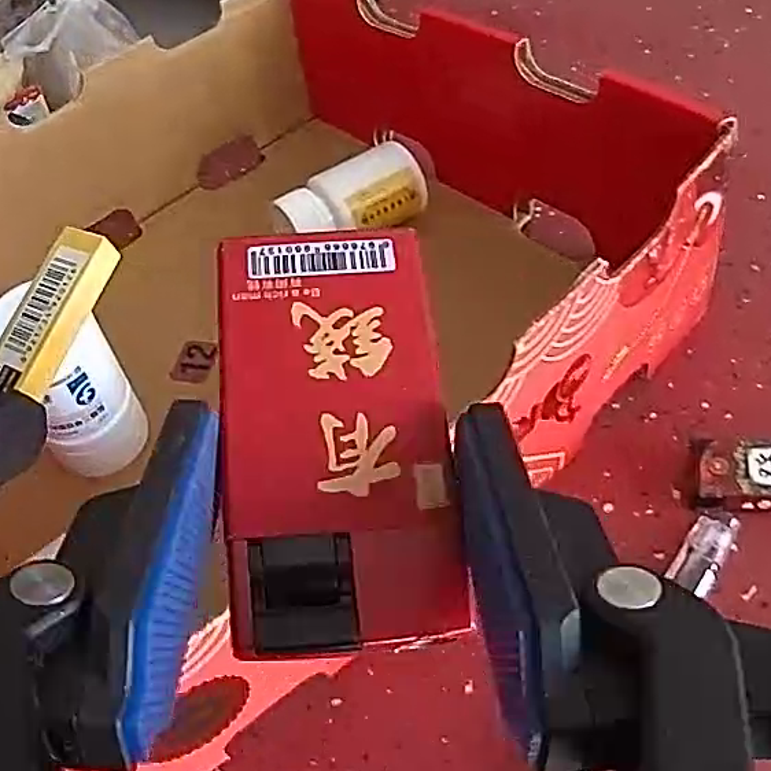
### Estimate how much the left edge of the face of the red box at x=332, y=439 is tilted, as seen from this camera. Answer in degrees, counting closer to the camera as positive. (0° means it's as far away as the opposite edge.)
1

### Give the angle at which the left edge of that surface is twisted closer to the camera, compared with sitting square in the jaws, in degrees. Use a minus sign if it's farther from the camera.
0

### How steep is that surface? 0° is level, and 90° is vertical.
19 degrees.

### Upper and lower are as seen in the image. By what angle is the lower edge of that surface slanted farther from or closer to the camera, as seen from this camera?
Closer by 20 degrees.

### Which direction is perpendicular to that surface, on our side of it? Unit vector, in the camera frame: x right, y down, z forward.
[0.06, -0.41, -0.91]

